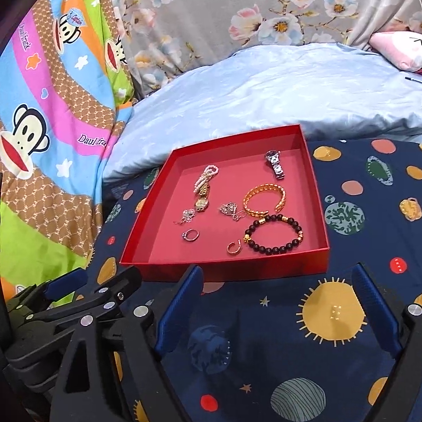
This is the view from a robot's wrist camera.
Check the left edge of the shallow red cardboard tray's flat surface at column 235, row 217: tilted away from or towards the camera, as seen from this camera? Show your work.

Normal (right, down, forward): (-0.38, -0.65, -0.66)
Result: away from the camera

